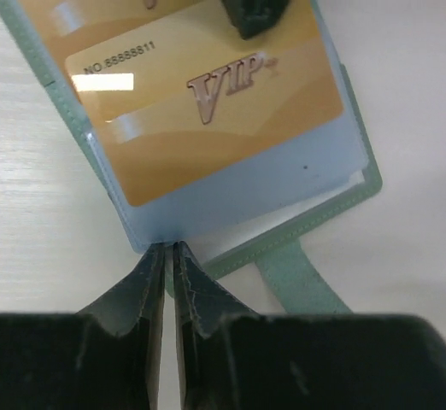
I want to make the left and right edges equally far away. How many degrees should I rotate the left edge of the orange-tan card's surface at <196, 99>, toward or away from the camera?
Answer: Turn it 11 deg away from the camera.
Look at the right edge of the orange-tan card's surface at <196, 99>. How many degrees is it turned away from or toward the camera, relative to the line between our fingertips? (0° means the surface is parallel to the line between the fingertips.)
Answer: 7 deg away from the camera.
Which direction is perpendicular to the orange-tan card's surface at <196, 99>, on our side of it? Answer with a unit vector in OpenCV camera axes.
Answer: (0.25, 0.21, -0.95)
